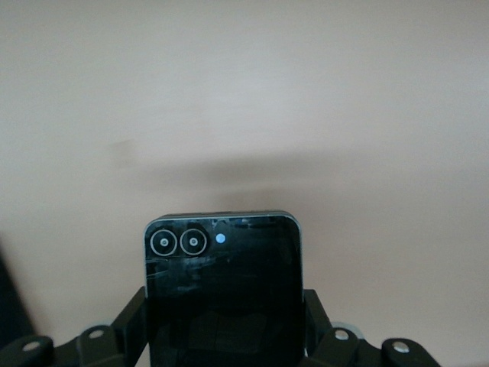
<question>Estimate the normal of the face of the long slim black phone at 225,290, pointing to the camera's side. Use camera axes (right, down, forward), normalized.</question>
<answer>(-0.02, 0.01, -1.00)</answer>
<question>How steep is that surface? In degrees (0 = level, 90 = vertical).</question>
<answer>10°</answer>
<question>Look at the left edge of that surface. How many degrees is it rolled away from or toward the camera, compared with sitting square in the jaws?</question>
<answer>1° away</answer>
